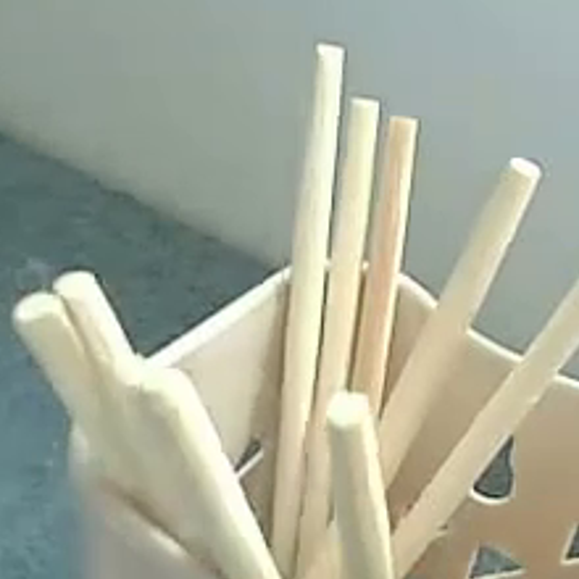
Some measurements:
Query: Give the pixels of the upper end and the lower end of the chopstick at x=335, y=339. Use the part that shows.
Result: x=367, y=99 and x=303, y=573
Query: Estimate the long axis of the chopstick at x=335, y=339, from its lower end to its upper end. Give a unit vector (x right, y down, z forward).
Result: [0.11, -0.91, -0.40]
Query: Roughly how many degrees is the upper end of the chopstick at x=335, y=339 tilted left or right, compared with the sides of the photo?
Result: right by 8°
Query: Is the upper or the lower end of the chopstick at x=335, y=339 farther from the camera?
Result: the lower end
